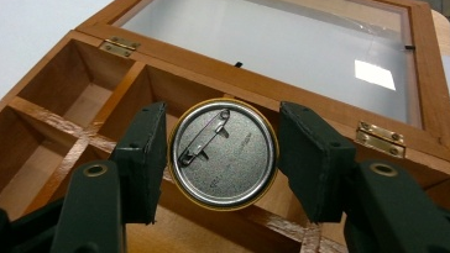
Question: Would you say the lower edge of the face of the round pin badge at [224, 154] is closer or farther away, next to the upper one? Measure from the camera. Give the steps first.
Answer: Normal (right, down, forward): x=0.07, y=-0.32, z=-0.94
Result: closer

